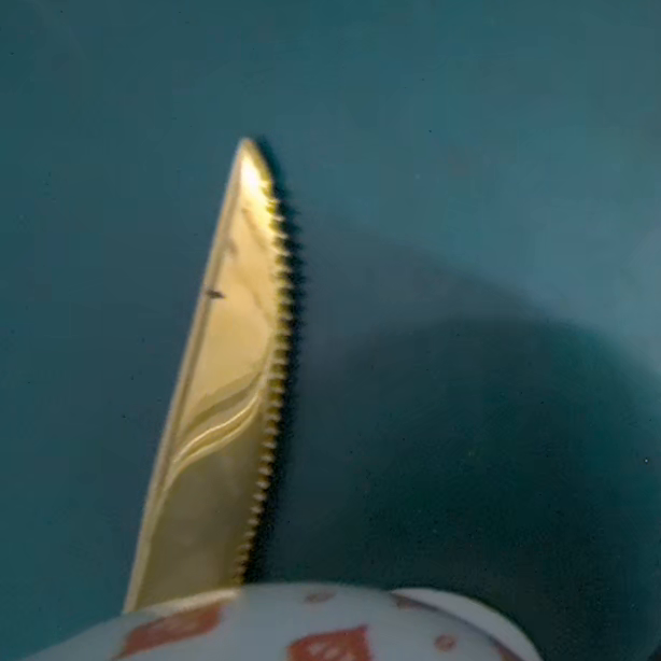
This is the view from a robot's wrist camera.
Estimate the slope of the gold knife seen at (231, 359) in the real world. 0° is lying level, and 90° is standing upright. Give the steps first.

Ends: upper (266, 142); lower (192, 598)
Axis, lower to upper (right, down, forward): [0.09, -0.84, -0.54]
Up: [-0.62, 0.40, -0.67]
Result: 2 deg

